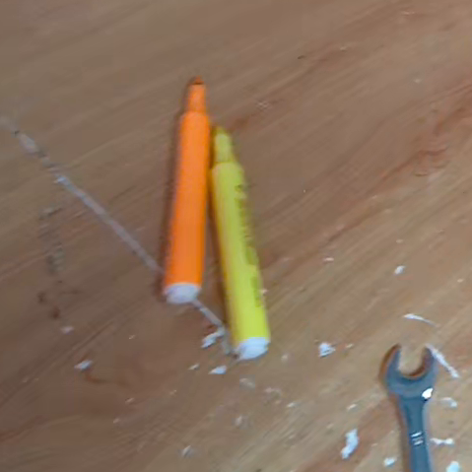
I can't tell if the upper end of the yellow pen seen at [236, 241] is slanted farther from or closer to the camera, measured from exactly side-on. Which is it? Farther.
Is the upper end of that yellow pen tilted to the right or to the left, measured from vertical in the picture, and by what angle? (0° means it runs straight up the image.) 8° left.
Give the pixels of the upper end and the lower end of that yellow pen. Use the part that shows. [220, 128] and [253, 358]
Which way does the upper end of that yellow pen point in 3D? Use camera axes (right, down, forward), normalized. (-0.16, -0.88, 0.45)
